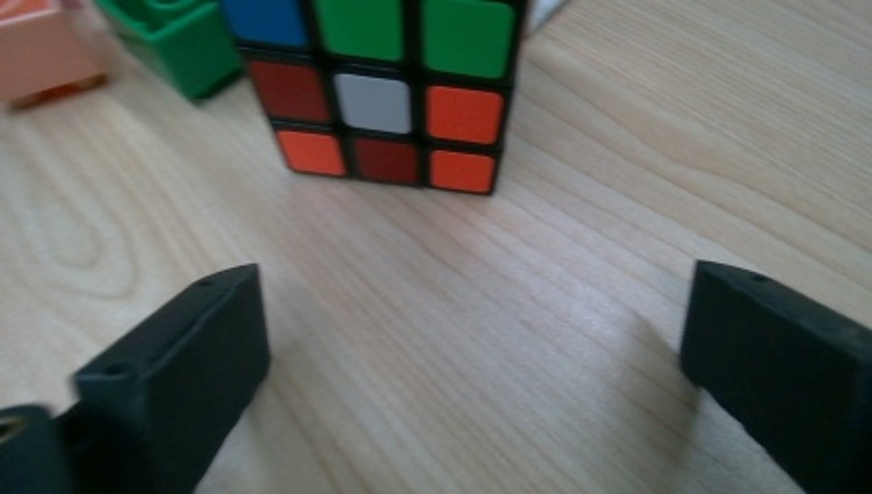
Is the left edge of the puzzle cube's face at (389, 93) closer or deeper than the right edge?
Deeper
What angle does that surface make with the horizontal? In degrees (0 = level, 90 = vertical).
88°
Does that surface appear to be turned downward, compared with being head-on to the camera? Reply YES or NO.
YES
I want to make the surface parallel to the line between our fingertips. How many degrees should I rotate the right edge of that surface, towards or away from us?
Turn it 7° away from us
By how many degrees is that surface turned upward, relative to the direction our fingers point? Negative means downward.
-42
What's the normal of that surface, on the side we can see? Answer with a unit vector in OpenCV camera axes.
[-0.12, 0.86, -0.50]
